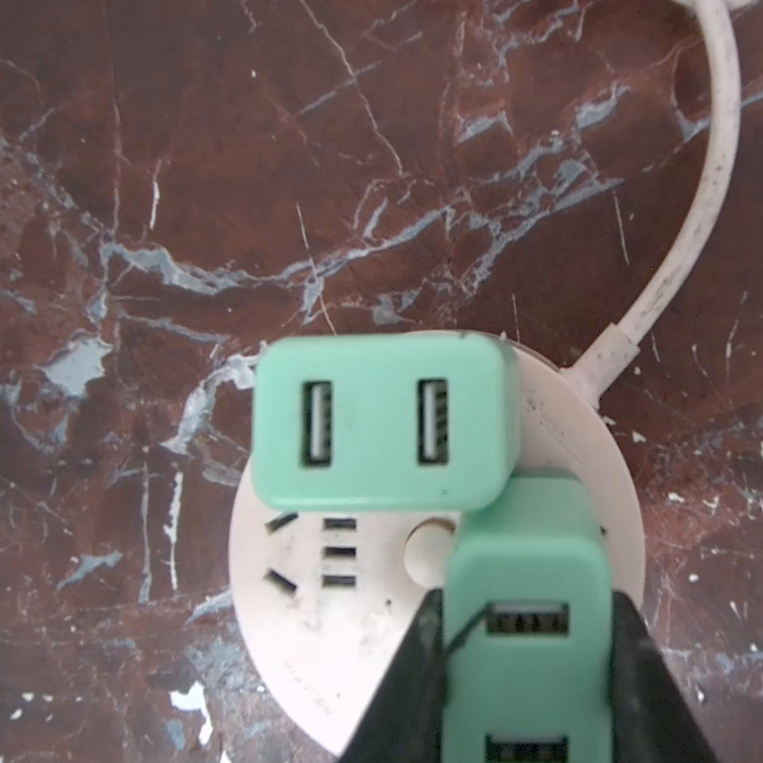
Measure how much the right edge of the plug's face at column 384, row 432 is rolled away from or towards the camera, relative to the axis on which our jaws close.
1 degree towards
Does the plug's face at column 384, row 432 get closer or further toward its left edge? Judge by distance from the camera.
Further
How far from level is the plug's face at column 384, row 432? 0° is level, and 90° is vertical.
3 degrees
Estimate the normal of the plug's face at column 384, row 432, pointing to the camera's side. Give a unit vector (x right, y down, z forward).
(-0.26, 0.03, -0.96)
